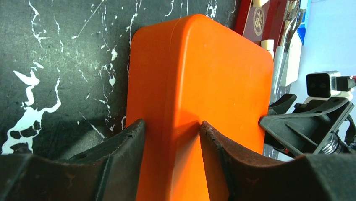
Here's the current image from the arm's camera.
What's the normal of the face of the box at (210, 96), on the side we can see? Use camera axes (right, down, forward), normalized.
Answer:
[0.71, 0.12, -0.69]
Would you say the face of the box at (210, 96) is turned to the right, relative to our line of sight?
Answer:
Yes
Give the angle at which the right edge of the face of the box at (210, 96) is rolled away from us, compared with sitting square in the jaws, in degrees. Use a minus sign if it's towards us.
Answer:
44
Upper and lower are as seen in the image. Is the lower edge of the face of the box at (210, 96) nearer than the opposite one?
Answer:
No
